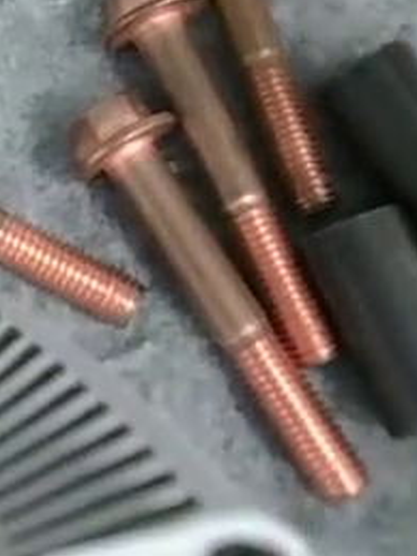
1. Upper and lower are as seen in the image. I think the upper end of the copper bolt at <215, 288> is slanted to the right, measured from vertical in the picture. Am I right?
no
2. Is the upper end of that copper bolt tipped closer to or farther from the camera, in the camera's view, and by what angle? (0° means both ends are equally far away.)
0 deg
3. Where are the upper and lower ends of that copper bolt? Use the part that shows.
<99, 104> and <349, 499>
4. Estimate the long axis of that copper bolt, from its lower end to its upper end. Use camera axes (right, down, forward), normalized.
x=-0.51, y=-0.86, z=0.01
